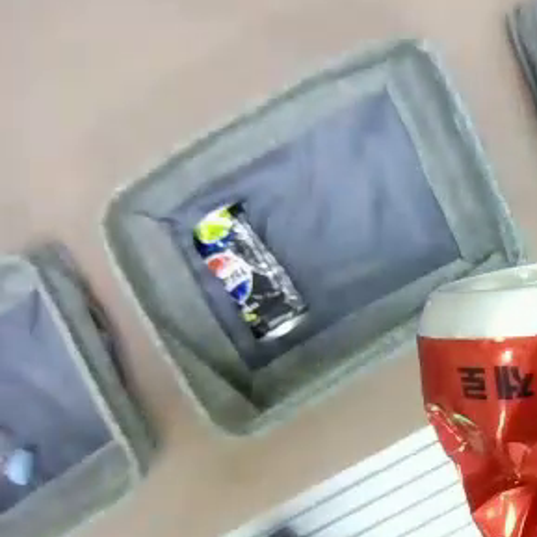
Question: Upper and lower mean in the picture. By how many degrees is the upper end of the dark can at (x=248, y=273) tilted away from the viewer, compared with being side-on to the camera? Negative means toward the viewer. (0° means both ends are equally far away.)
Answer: -6

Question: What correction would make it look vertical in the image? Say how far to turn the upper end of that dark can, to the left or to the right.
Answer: Turn it right by 33°.

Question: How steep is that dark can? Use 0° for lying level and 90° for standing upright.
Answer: 3°.

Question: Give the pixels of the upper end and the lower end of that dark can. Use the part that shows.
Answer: (x=209, y=212) and (x=288, y=333)

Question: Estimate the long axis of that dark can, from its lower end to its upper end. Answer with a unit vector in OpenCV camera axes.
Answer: x=-0.56, y=-0.82, z=-0.11

